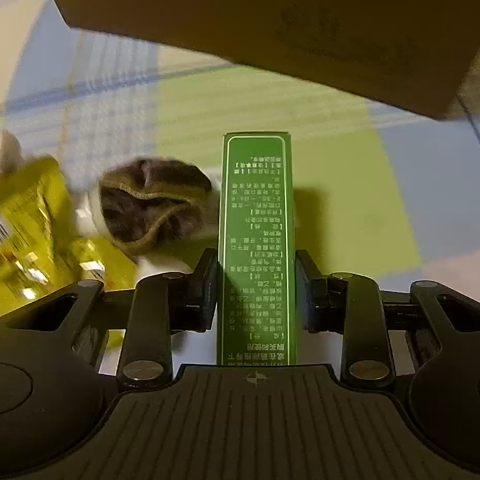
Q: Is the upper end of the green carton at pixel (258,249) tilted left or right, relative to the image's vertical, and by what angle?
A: 1° left
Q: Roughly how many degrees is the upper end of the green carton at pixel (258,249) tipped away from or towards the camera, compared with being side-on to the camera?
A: 13° away
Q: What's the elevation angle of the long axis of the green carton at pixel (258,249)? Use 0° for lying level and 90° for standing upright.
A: 4°
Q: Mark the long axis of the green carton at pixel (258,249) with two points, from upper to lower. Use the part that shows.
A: (256,132) and (259,365)
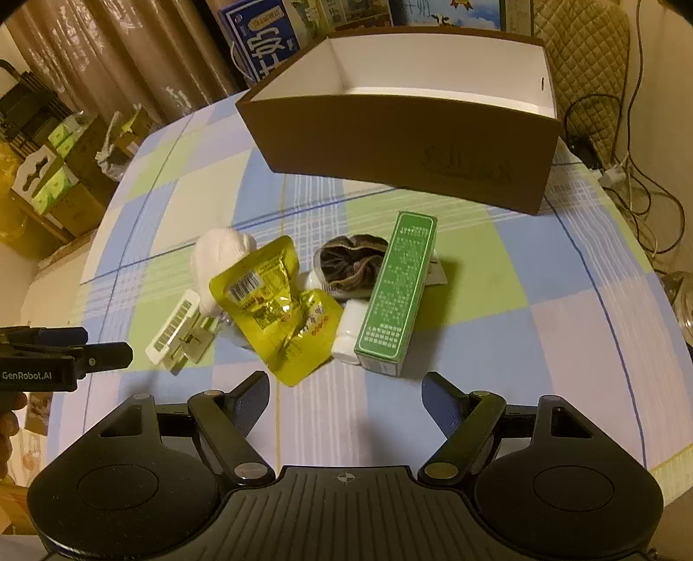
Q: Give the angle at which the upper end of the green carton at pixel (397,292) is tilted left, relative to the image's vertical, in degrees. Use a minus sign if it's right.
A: -16
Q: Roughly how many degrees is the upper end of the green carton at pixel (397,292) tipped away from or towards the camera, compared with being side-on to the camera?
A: 25° away
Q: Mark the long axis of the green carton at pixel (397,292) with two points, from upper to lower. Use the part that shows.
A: (419,213) and (373,371)
